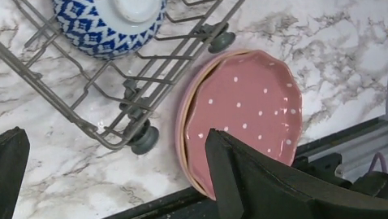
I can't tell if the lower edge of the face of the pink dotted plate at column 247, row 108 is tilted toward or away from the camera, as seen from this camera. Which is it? away
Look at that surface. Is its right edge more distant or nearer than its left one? more distant
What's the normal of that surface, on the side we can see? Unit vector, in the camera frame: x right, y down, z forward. x=0.59, y=0.15, z=-0.79
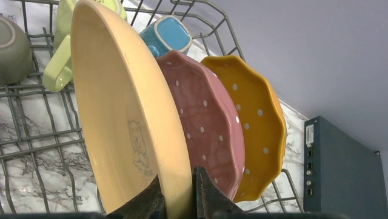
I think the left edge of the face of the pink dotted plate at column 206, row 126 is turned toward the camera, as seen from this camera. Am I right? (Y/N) N
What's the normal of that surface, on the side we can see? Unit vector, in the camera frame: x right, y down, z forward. x=-0.85, y=0.19, z=-0.49
